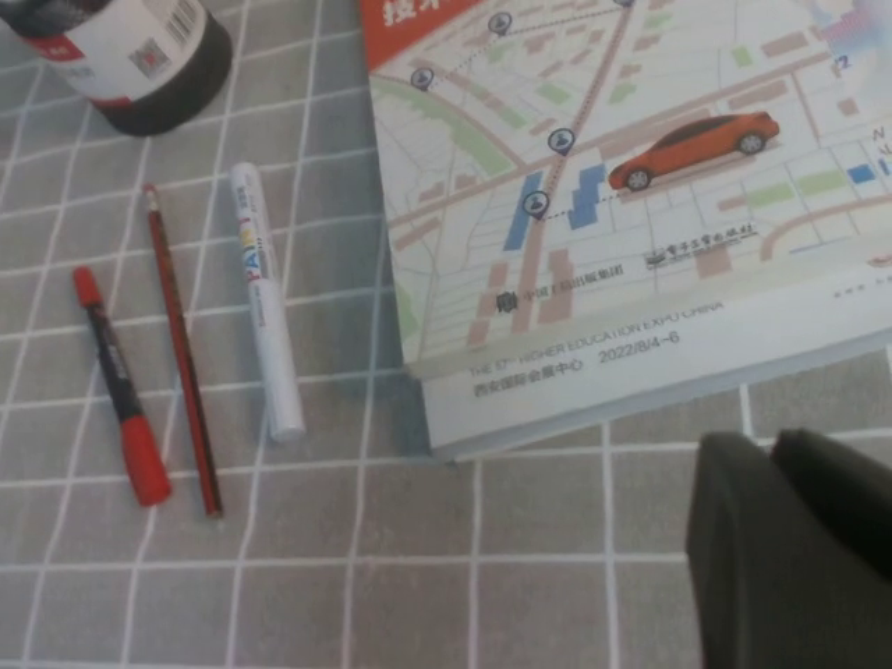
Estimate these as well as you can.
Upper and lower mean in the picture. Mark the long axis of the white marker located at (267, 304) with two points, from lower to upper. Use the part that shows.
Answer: (289, 440) and (243, 163)
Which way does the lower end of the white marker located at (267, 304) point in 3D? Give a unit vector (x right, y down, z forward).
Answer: [0.24, 0.85, -0.48]
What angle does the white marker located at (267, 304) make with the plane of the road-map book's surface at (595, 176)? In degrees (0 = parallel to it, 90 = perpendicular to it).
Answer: 1°
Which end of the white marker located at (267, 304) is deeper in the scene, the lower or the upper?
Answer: upper
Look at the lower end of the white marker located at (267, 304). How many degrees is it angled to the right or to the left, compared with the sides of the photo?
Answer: 9° right
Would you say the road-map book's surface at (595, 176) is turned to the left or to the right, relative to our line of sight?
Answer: left
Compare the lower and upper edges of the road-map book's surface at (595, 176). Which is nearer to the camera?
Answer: lower
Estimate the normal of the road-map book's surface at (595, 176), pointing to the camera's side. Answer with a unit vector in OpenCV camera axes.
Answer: [-0.32, -0.41, -0.85]
